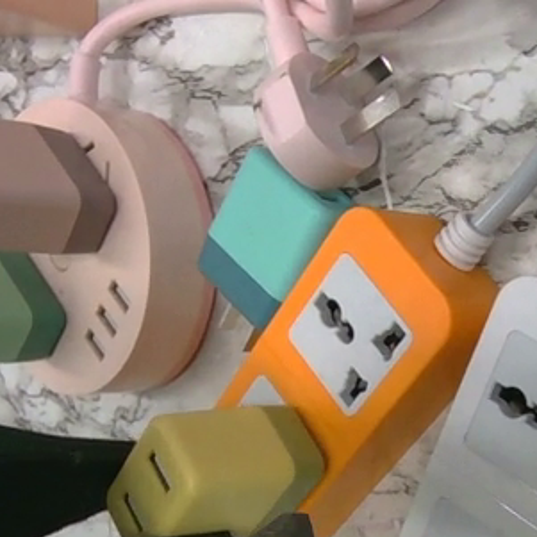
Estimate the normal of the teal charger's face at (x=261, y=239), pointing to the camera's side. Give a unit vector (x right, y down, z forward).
[-0.72, -0.04, -0.69]
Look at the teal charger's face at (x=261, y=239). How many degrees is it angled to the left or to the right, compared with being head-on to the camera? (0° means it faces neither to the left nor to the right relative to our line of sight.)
Left by 47 deg
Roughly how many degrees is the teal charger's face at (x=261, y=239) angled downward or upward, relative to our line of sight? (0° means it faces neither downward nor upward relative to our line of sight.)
Up by 6 deg
